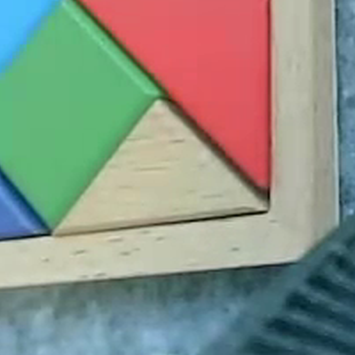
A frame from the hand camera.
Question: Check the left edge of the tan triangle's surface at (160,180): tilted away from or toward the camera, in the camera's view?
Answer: away

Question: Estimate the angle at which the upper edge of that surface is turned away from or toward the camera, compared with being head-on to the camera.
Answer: 0 degrees

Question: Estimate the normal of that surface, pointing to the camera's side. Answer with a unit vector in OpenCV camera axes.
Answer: x=-0.64, y=0.00, z=-0.77

